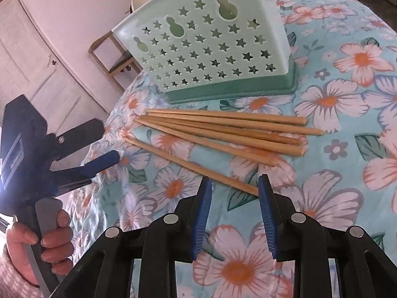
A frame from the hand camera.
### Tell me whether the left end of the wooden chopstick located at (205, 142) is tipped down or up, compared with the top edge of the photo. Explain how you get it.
Ends: left (135, 119); right (276, 164)
Result: up

